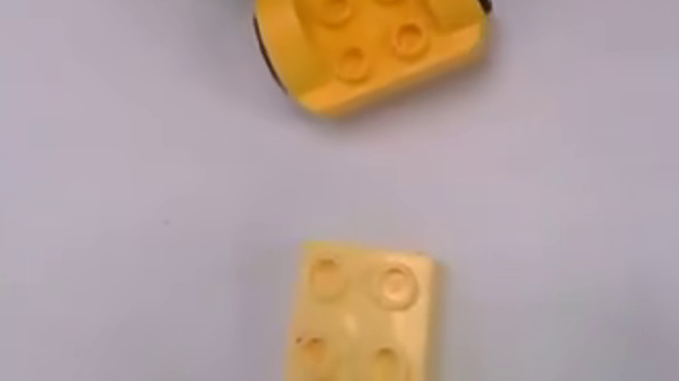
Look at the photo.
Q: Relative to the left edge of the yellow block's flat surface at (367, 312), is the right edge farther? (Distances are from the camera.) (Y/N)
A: N
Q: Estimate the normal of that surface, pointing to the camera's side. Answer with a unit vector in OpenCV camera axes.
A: x=-0.22, y=-0.10, z=-0.97
